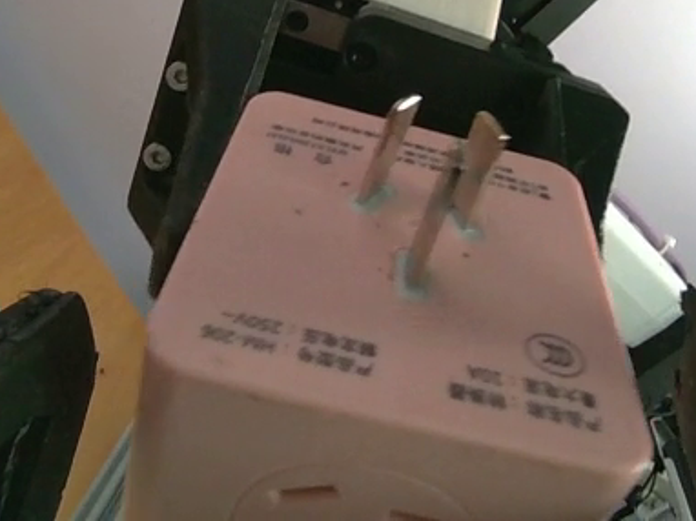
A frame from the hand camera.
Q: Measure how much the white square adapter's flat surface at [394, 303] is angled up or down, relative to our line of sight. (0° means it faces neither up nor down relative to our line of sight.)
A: 44° up
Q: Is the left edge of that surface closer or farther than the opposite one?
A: Closer
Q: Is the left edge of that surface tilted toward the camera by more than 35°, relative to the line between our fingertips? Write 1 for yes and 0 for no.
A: 0
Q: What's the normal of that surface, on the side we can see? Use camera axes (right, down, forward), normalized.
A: [0.22, -0.71, -0.67]
